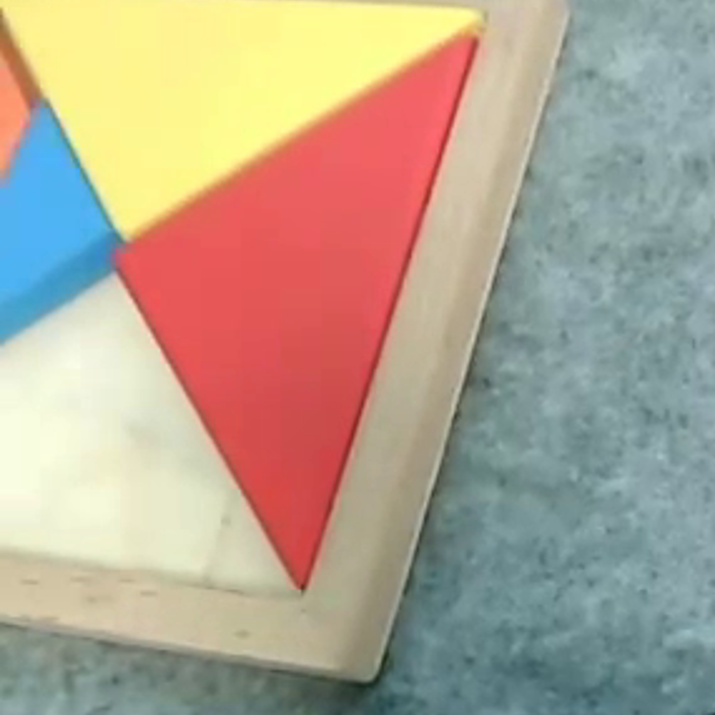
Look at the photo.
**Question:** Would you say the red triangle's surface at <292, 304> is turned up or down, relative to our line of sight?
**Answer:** up

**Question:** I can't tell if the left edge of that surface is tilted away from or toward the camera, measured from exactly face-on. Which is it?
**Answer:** away from the camera

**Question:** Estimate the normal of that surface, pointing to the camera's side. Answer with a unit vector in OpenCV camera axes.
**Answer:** x=-0.44, y=-0.43, z=-0.79

